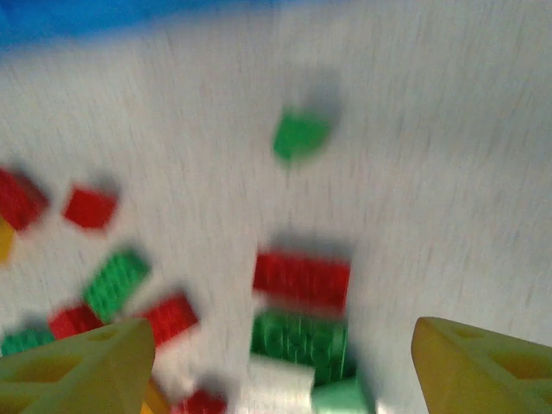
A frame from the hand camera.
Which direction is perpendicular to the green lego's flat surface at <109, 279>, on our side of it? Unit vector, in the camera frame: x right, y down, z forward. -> (-0.22, -0.06, -0.97)
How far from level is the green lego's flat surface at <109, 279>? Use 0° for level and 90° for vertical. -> 2 degrees
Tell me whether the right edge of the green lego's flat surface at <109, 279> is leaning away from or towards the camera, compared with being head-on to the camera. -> towards the camera
